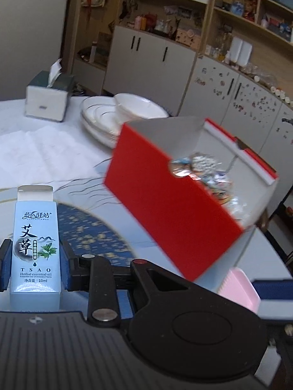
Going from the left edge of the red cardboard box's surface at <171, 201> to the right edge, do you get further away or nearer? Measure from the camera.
Nearer.
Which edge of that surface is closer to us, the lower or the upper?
Upper.
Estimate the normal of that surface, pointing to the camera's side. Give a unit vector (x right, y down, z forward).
[-0.64, 0.25, -0.73]
